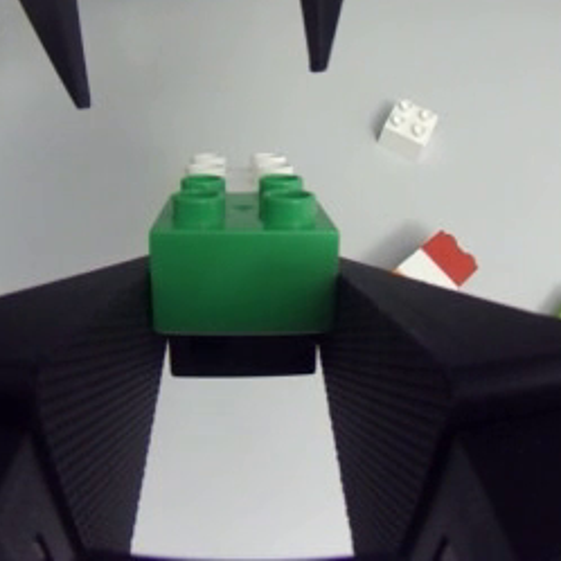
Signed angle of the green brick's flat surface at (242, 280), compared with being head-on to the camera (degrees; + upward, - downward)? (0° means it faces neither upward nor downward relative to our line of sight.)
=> -23
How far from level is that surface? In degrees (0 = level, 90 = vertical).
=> 45°.
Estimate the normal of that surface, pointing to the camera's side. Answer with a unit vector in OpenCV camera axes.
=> [0.08, 0.39, -0.92]
